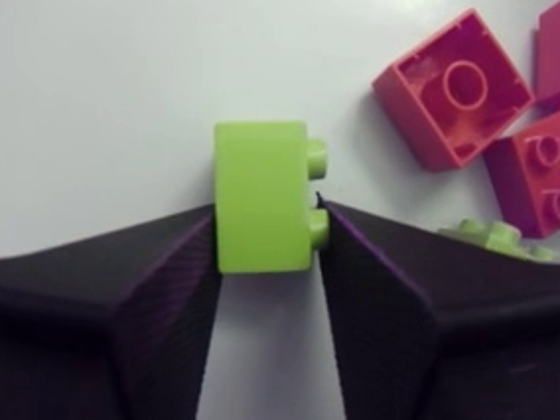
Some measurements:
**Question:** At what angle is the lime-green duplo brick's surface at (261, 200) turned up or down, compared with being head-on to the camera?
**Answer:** 7 deg down

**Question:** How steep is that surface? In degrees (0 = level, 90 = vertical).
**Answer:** 6 deg

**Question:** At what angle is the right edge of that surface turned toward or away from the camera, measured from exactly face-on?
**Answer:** 2 deg away from the camera

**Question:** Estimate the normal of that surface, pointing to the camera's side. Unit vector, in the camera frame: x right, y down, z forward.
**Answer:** x=0.07, y=0.14, z=-0.99

